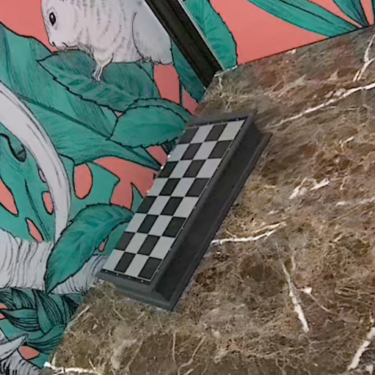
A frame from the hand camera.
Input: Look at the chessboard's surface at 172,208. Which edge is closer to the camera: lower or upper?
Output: lower
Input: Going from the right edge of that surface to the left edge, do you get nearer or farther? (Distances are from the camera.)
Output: farther
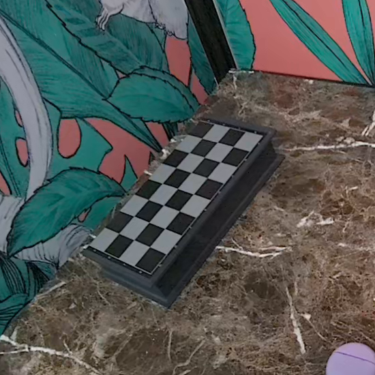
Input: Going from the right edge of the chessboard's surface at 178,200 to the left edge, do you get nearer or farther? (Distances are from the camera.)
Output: farther
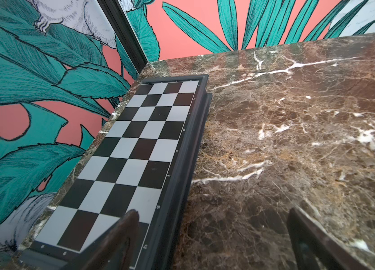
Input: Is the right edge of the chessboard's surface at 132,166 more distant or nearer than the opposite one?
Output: nearer
